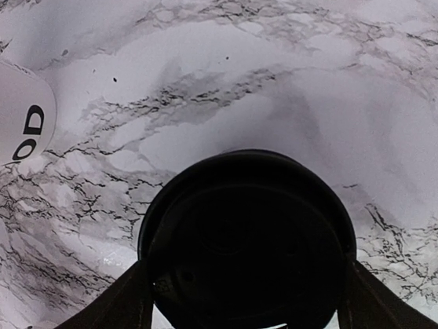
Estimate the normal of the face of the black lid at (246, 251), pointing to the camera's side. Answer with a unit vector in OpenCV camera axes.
(-0.16, 0.05, -0.99)
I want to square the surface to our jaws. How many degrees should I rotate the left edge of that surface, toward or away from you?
Turn it 4 degrees toward me
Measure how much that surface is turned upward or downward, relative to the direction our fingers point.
29 degrees up
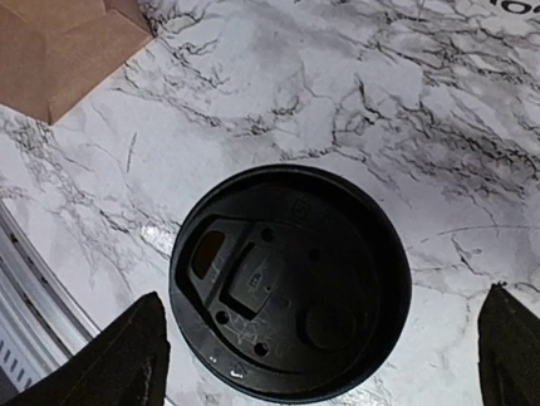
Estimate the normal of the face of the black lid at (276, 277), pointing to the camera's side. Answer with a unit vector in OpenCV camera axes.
(-0.29, -0.05, -0.95)
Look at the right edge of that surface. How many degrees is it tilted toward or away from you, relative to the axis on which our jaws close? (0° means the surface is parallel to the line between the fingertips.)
11 degrees toward
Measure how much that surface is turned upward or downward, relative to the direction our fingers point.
42 degrees up
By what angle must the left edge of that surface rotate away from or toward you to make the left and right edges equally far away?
Turn it 16 degrees toward me
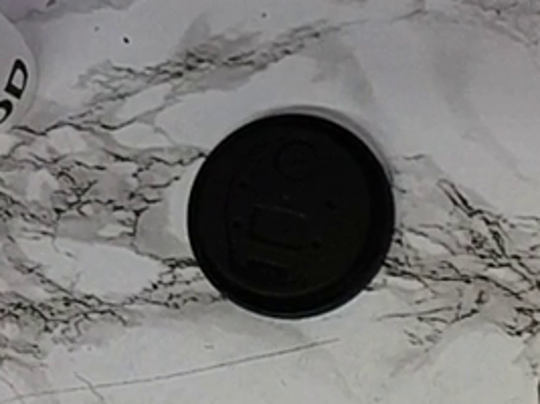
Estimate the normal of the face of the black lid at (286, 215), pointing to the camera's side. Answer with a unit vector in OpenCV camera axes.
(-0.17, -0.19, -0.97)
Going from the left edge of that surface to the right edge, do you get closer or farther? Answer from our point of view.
Closer
